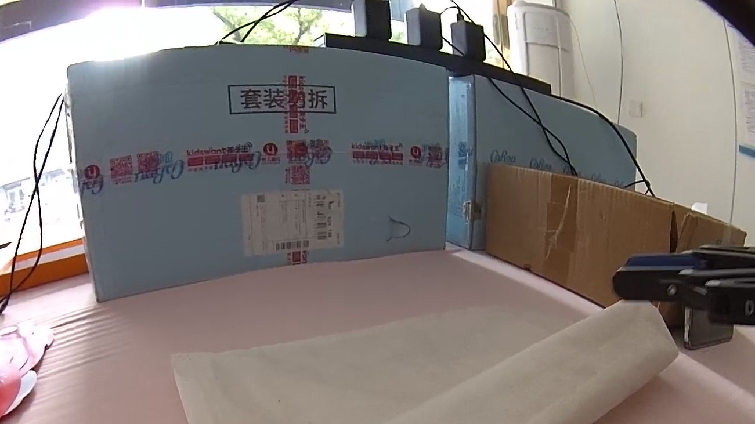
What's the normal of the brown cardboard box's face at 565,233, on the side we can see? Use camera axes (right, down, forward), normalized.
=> [-0.90, 0.09, -0.43]
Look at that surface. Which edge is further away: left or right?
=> left
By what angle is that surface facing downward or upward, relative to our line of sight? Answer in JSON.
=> {"direction": "down", "degrees": 2}
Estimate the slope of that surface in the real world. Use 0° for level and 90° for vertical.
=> 87°
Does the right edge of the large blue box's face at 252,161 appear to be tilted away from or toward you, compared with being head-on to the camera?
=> away
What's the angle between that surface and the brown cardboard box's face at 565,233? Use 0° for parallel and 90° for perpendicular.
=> 84°
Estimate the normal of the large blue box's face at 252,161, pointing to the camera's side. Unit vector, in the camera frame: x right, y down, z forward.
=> [0.53, 0.10, -0.84]
